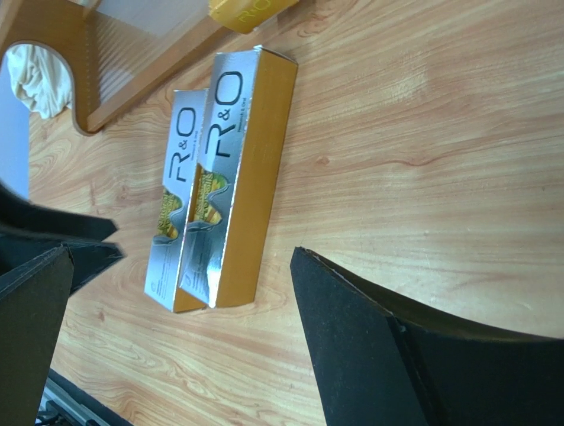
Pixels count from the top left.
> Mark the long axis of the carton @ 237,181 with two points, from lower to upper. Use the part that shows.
219,308 and 255,45
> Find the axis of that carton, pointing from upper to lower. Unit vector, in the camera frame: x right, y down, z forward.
x=-0.15, y=0.98, z=0.12
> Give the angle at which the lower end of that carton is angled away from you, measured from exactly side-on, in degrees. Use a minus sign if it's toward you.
4
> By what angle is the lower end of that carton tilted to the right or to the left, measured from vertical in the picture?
8 degrees to the left
